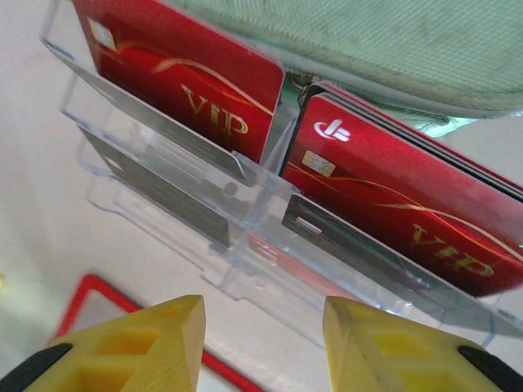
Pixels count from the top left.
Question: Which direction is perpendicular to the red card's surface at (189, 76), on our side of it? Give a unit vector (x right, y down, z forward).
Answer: (-0.49, 0.71, -0.50)

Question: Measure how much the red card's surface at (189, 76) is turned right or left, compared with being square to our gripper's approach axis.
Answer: Left by 32 degrees

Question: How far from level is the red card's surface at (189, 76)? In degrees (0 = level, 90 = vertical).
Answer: 52 degrees

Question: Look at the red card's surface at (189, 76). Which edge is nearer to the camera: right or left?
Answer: Right

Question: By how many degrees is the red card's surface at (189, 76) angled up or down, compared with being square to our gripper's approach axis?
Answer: Down by 28 degrees

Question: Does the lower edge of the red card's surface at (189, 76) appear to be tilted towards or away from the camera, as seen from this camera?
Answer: Away

